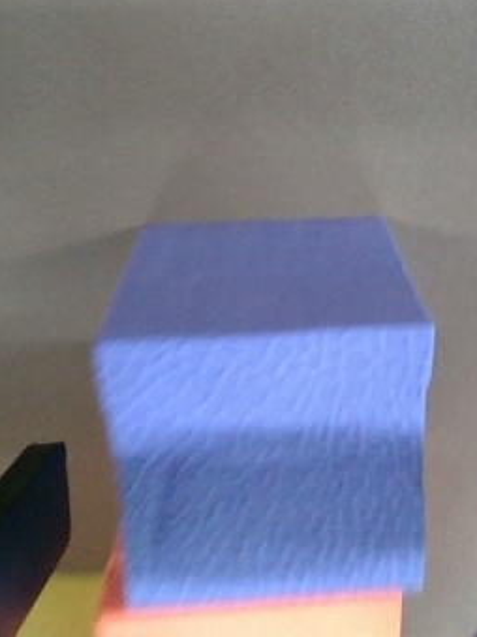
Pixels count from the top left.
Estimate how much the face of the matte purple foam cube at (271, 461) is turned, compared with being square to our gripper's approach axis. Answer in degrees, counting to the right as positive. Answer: 4
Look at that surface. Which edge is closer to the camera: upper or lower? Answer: Upper
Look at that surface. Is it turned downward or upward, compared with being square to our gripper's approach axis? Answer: Down
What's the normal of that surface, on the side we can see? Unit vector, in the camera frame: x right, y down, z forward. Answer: [-0.04, 0.42, -0.91]
